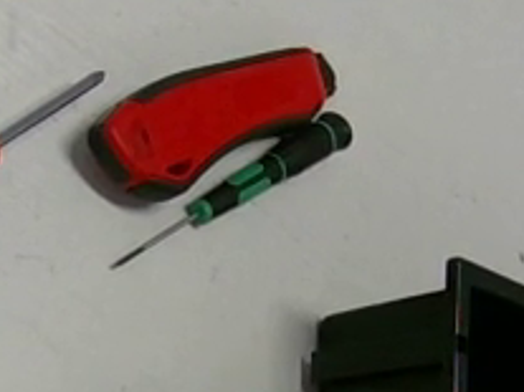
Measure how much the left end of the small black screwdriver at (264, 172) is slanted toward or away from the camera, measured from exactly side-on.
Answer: 44 deg toward the camera.
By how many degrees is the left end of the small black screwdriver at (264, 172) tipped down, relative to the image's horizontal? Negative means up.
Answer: 33
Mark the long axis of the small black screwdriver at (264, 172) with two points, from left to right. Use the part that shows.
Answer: (186, 222) and (346, 120)
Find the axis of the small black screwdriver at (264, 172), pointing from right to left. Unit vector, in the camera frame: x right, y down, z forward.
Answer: x=-0.63, y=0.38, z=-0.68
